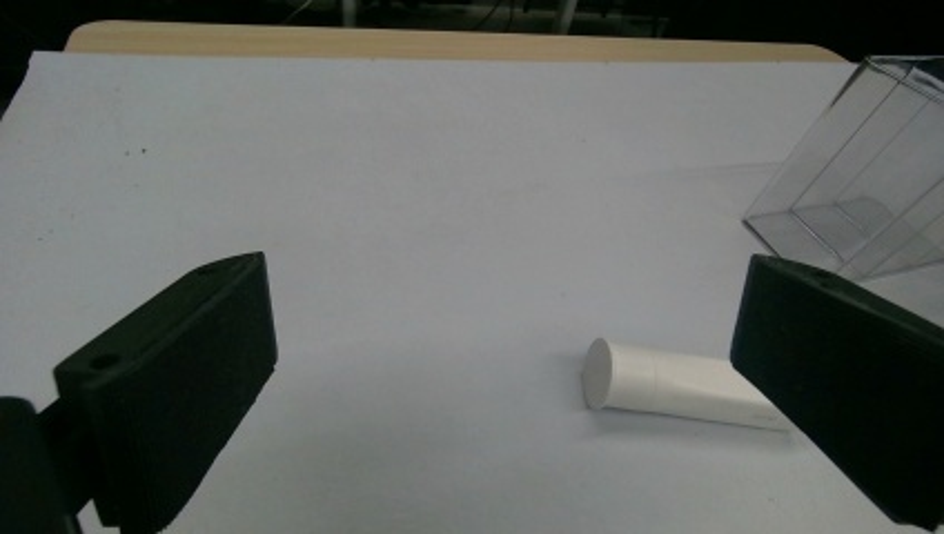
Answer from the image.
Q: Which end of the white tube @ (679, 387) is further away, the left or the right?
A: Right.
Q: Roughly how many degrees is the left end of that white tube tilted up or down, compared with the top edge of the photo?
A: 13° up.
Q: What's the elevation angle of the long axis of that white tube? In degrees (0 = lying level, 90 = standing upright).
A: 7°.
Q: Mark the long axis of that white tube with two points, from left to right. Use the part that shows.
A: (584, 366) and (791, 412)
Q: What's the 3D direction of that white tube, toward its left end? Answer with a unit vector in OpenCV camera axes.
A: x=-0.96, y=-0.24, z=-0.16
